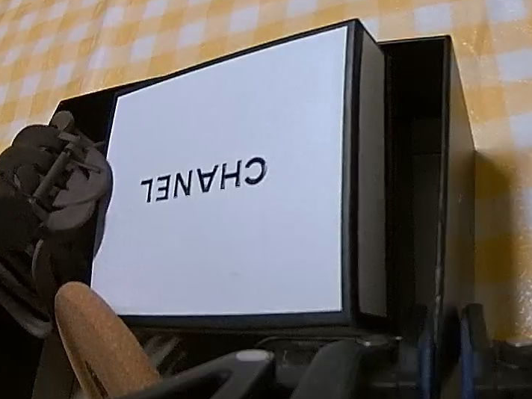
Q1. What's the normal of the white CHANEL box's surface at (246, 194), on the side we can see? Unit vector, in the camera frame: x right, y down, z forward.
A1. x=-0.52, y=-0.27, z=-0.81

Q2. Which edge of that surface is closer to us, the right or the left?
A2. The right edge.

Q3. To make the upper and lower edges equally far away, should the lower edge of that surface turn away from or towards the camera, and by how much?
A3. Turn it 19 deg away from the camera.

